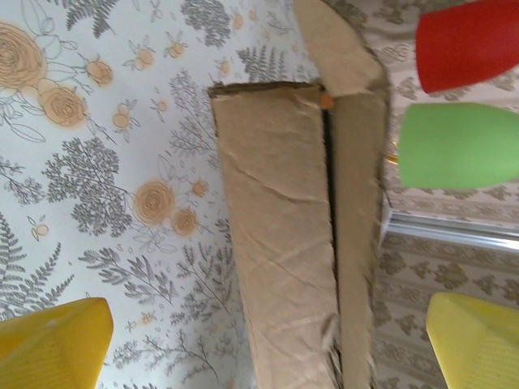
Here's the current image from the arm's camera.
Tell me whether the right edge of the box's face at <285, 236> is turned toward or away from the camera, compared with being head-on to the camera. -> Toward.
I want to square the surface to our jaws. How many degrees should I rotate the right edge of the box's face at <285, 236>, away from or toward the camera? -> Turn it away from the camera by 17°.
